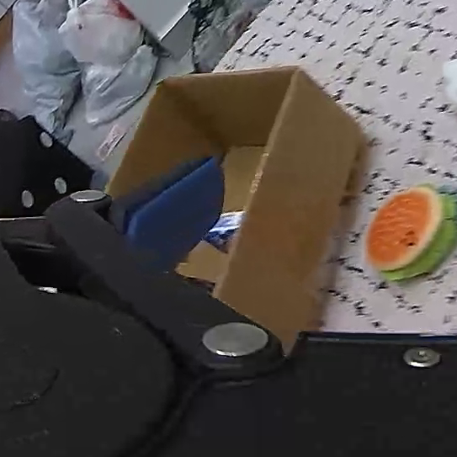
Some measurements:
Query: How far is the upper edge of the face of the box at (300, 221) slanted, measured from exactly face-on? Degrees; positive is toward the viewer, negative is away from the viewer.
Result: 2
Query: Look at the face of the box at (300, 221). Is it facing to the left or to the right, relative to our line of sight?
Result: right
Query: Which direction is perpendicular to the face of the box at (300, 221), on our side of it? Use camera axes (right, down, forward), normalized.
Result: x=0.65, y=0.05, z=-0.76
